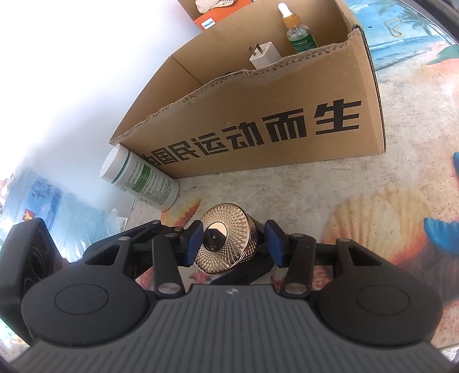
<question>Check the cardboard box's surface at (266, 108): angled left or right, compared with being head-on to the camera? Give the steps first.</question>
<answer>Normal (right, down, forward): x=-0.24, y=0.91, z=-0.34
Result: left</answer>
